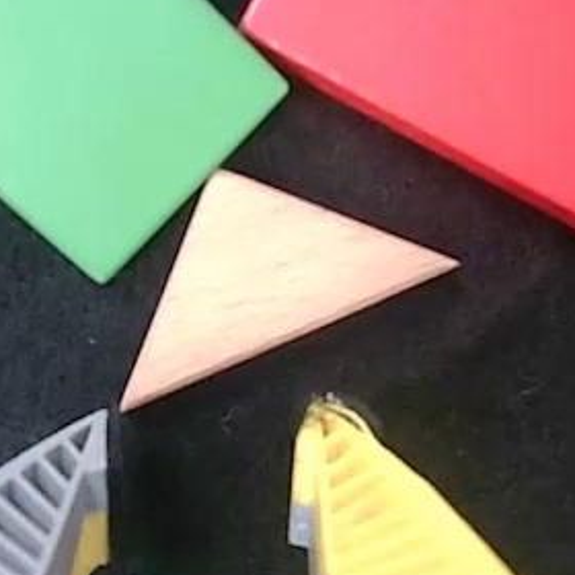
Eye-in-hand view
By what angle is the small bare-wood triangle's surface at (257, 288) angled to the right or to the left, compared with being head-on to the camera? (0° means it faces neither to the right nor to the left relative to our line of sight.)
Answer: Right by 6 deg.
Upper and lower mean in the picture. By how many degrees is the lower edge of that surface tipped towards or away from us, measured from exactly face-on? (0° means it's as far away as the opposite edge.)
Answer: Away by 3 deg.
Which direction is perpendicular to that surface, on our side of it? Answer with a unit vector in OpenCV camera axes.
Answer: [0.13, 0.05, -0.99]
